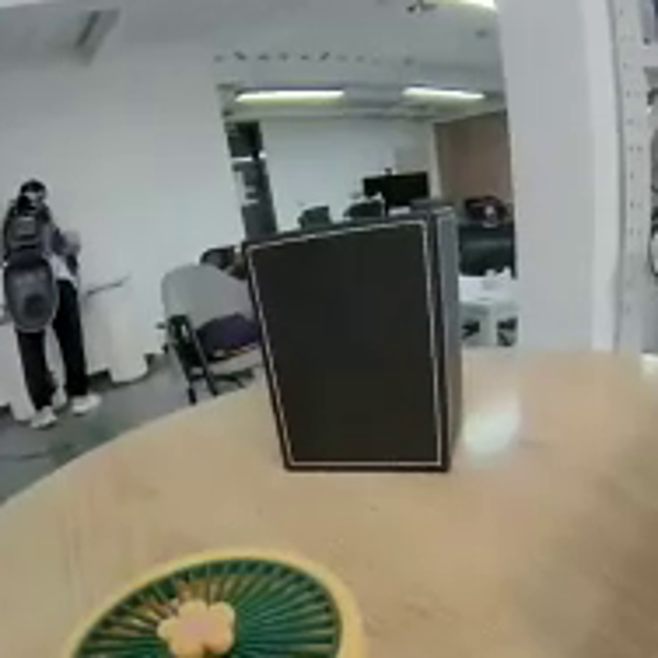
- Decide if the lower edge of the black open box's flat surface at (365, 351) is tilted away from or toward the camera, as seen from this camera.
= away
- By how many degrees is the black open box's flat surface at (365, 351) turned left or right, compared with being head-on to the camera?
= 13° left
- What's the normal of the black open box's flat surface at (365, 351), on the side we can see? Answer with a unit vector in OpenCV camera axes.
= x=-0.27, y=0.27, z=-0.93
